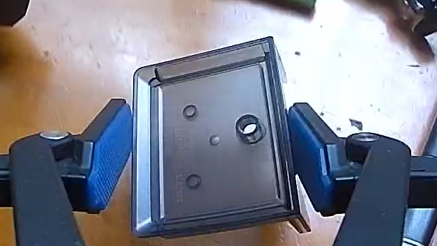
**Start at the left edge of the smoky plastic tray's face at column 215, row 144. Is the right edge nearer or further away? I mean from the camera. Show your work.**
Normal (right, down, forward): (-0.24, -0.44, -0.86)
Result: nearer

